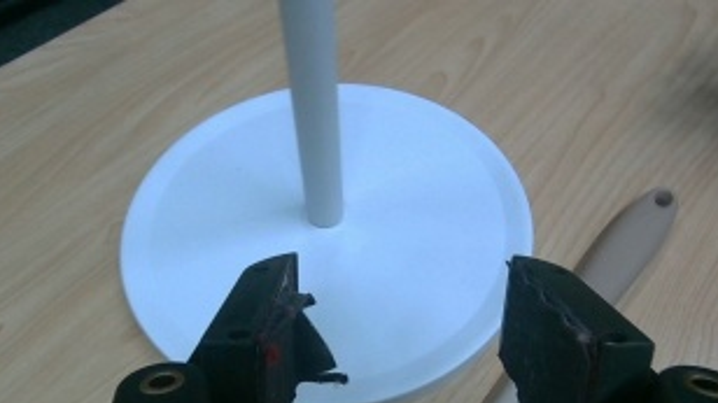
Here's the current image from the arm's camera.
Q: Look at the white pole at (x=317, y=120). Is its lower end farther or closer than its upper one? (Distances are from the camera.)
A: farther
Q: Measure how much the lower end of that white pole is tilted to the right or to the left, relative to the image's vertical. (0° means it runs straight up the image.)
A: 4 deg right
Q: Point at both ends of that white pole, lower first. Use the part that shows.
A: (x=325, y=227) and (x=307, y=0)
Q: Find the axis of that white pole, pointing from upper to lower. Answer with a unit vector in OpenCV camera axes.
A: [0.00, 0.68, 0.73]
